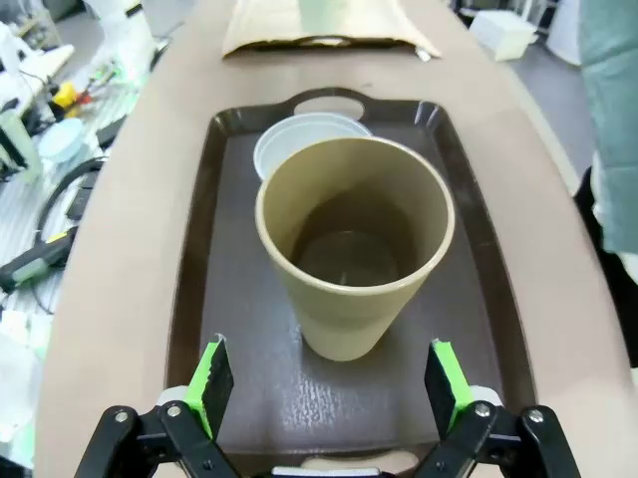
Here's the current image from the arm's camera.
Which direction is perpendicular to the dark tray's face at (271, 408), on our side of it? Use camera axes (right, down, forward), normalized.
x=-0.03, y=-0.54, z=-0.84

